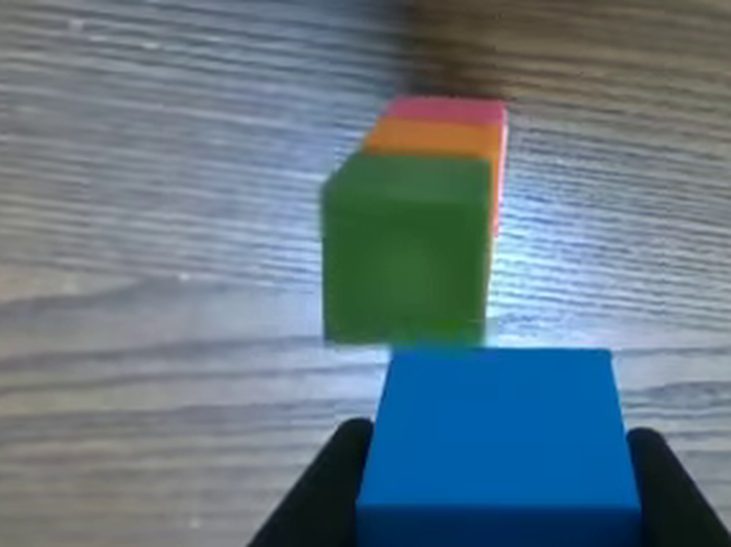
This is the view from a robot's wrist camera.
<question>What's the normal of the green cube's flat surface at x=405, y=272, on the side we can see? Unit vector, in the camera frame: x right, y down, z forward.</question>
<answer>[-0.20, 0.32, -0.93]</answer>
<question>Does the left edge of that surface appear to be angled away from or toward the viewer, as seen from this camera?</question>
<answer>Away.</answer>
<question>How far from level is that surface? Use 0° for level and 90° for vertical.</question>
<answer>4 degrees.</answer>
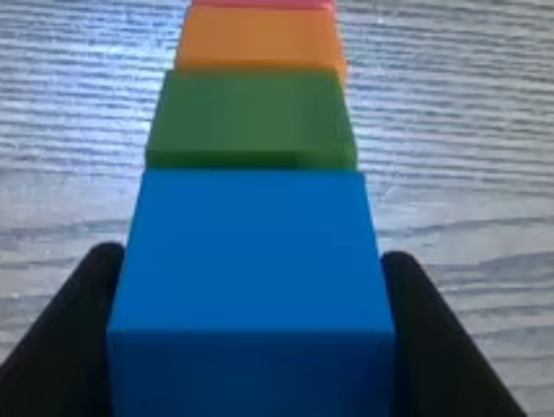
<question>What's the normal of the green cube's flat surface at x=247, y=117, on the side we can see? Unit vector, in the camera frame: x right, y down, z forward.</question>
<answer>[0.01, -0.82, -0.57]</answer>
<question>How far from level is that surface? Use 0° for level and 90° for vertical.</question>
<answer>85 degrees.</answer>
